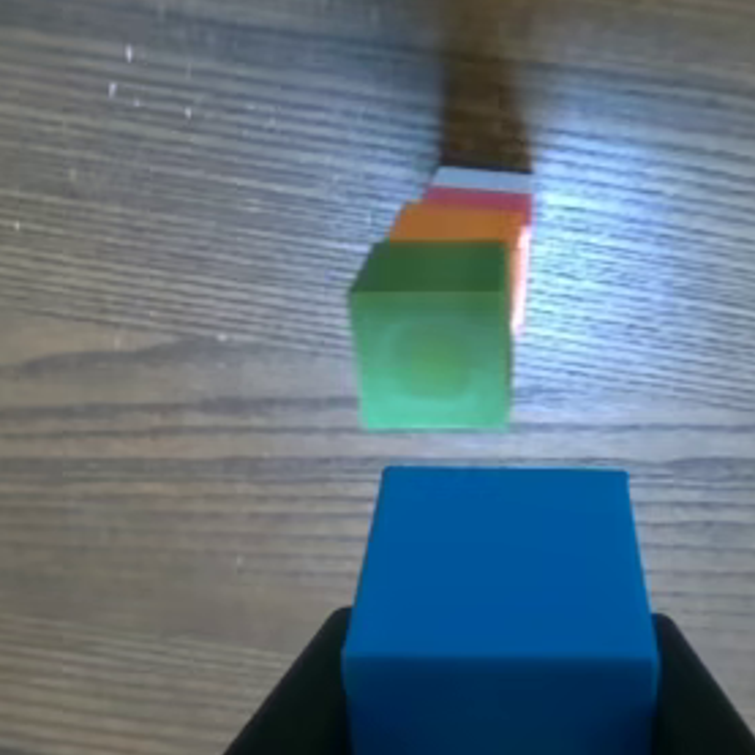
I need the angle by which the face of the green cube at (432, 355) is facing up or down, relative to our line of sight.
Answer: down by 23 degrees
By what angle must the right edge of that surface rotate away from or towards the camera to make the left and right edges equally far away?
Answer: turn it away from the camera by 10 degrees
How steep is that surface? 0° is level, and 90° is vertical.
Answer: 2 degrees
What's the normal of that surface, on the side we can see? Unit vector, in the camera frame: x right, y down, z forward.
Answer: [-0.21, 0.42, -0.89]
